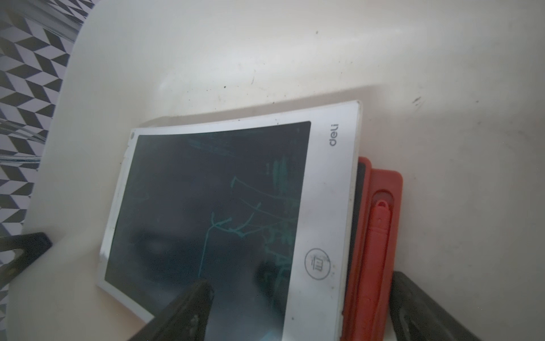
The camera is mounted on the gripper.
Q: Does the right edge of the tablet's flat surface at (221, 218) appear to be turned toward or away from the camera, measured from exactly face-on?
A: Toward the camera.
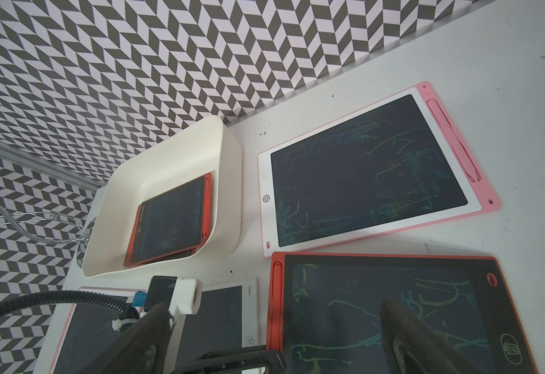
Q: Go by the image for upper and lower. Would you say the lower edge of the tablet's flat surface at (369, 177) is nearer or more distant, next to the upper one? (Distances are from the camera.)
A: Nearer.
